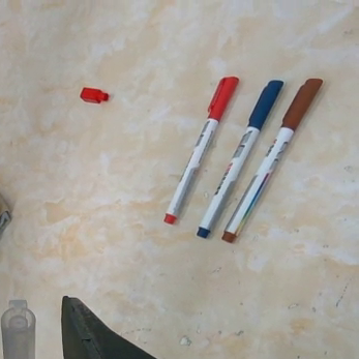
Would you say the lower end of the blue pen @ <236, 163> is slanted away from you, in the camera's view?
no
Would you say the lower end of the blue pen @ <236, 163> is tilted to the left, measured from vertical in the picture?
yes
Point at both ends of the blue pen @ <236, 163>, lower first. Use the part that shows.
<201, 237> and <276, 79>
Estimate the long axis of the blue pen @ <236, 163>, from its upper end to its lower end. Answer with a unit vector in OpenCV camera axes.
x=-0.38, y=0.90, z=-0.20
